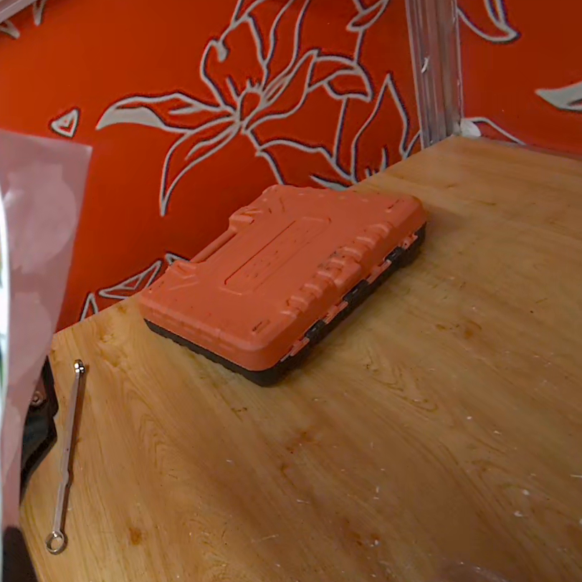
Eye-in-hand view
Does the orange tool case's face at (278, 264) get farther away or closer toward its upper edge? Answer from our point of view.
Farther away.
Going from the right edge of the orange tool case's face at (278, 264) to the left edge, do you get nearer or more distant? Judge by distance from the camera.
More distant.
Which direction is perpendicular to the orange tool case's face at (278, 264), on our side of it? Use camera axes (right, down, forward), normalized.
x=-0.18, y=-0.78, z=-0.60
